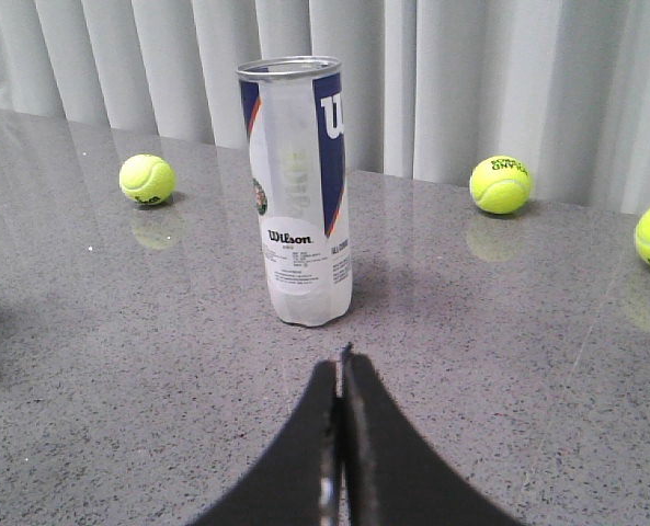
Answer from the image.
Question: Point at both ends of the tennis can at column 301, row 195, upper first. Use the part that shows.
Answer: column 288, row 57 and column 314, row 325

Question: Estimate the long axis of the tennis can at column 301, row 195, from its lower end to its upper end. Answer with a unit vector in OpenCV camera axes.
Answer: x=-0.07, y=-0.86, z=-0.50

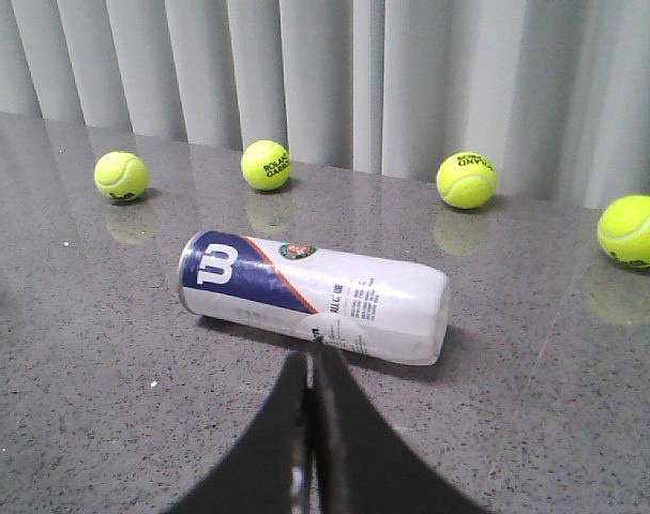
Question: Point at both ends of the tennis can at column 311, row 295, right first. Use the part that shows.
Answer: column 446, row 326 and column 179, row 265

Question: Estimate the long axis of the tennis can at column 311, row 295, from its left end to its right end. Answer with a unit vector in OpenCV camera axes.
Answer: x=0.92, y=0.18, z=-0.35

